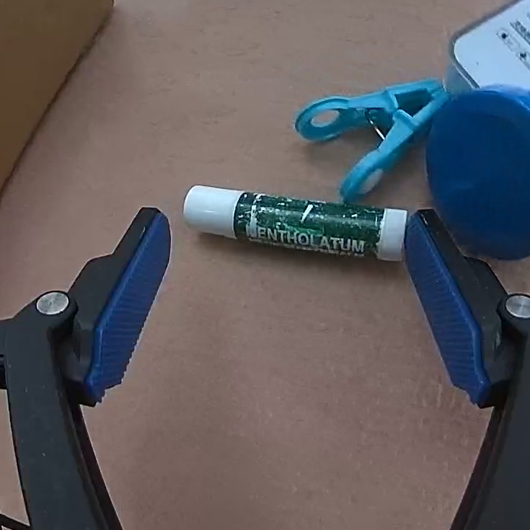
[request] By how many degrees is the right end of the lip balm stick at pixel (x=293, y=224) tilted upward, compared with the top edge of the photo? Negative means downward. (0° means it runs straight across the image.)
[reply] -8
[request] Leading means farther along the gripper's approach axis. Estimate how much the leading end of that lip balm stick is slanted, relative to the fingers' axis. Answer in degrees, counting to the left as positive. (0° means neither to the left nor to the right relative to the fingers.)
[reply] 71
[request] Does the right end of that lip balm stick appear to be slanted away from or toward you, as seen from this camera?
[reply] Toward me.
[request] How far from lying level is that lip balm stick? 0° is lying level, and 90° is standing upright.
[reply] 3°.
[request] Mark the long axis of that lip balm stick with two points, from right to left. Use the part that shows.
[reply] (x=405, y=238) and (x=182, y=205)
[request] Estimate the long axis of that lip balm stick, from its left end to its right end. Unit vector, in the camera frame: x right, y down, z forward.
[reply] (0.93, 0.18, -0.32)
